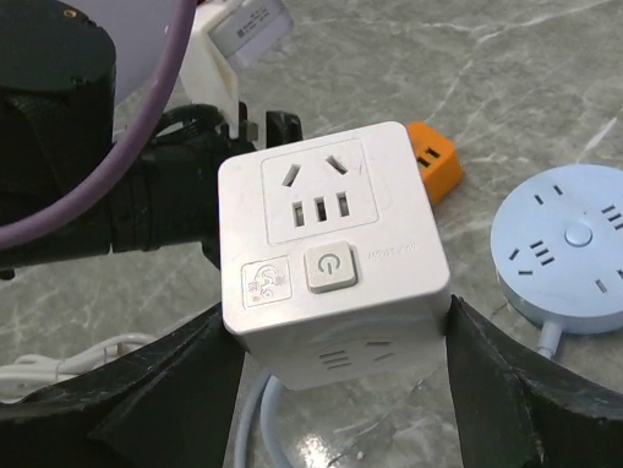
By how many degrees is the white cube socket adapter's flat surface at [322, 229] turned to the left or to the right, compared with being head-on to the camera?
Left by 13°.
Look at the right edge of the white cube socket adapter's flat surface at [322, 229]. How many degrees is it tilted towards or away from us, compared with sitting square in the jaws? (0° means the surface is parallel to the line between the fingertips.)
Towards by 7°.
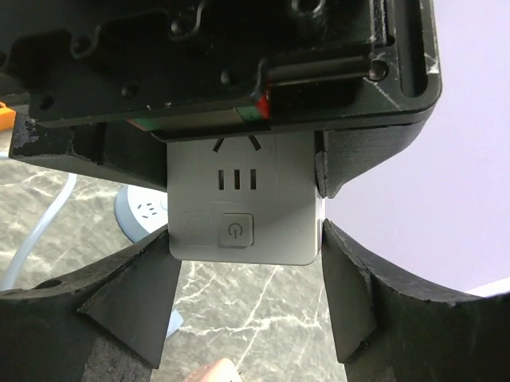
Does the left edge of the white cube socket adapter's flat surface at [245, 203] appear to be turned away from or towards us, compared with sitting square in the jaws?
Away.
